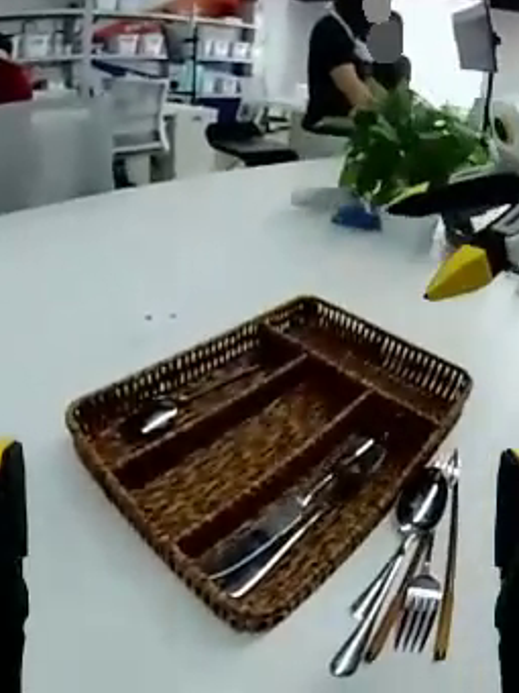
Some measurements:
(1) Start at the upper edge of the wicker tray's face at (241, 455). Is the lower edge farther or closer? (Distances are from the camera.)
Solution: Closer.
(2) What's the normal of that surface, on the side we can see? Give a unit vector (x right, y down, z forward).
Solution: x=0.08, y=-0.78, z=-0.62
